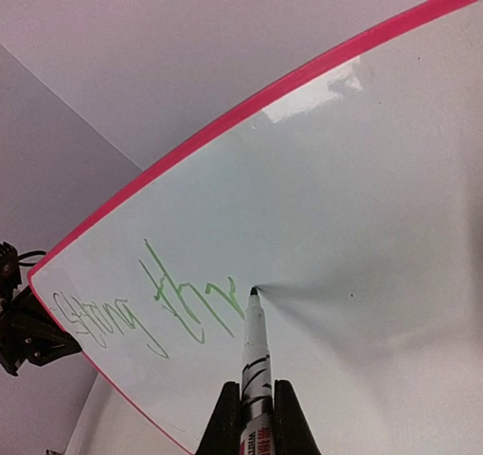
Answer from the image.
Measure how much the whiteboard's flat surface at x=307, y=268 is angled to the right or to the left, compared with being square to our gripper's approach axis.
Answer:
Left by 21 degrees.
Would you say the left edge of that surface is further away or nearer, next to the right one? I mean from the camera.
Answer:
Further away.
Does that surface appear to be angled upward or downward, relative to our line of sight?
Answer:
Down.
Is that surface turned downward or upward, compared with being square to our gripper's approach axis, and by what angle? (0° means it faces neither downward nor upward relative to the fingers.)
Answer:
Down by 3 degrees.
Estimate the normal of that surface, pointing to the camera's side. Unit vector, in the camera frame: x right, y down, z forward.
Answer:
[-0.39, 0.46, -0.80]
